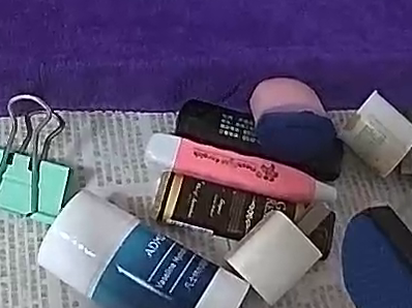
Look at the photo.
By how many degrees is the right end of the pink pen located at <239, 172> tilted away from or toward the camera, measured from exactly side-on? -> Away by 8°
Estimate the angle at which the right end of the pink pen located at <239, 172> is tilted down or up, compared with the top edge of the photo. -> Down by 15°
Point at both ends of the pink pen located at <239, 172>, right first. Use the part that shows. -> <332, 196> and <146, 145>
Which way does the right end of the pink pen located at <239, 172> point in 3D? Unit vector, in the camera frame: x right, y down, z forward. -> (0.96, 0.28, 0.08)
